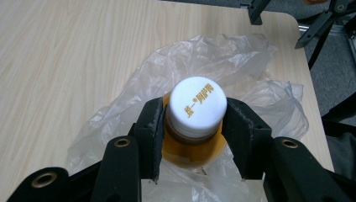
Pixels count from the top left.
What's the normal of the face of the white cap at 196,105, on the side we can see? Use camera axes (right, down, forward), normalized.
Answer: x=0.08, y=-0.35, z=-0.93
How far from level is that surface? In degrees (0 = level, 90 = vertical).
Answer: 3 degrees
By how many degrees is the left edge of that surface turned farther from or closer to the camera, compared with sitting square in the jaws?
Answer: 5 degrees closer
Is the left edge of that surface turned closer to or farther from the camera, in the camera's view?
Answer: Closer
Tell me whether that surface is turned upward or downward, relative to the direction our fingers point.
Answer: Up
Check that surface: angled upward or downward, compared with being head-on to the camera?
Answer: Up
